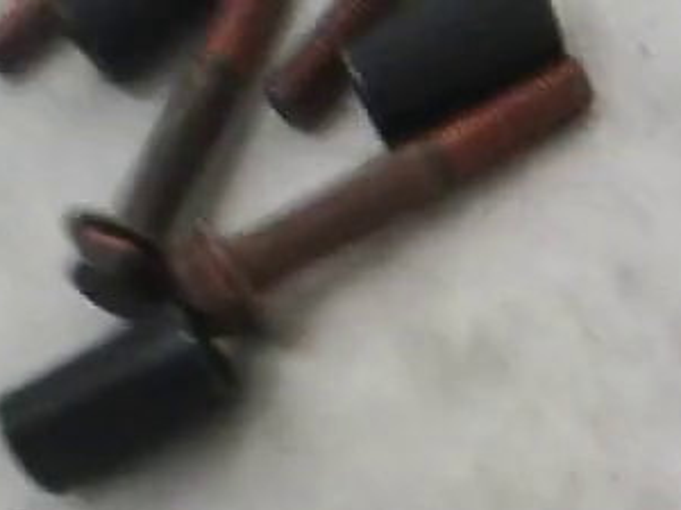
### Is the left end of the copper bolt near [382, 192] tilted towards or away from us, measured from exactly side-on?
Towards

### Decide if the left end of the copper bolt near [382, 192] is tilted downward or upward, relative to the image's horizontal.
Down

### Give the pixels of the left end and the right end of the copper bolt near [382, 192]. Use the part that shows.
[180, 297] and [589, 83]

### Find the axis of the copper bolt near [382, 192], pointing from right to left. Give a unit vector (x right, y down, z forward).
(-0.88, 0.46, -0.10)

